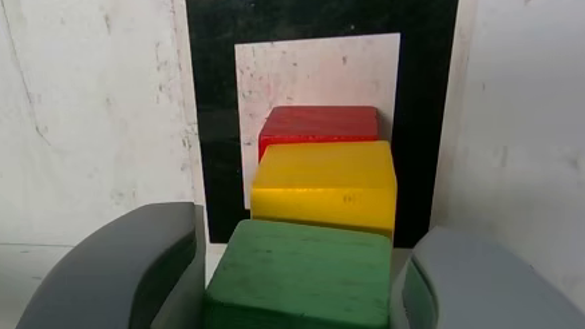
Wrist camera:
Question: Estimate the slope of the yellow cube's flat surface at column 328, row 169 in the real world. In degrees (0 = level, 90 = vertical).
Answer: 88 degrees

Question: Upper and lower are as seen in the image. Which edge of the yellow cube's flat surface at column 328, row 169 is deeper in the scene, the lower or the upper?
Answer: the upper edge

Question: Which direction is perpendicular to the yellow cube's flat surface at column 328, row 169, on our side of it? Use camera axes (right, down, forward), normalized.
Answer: (-0.02, -0.94, -0.35)

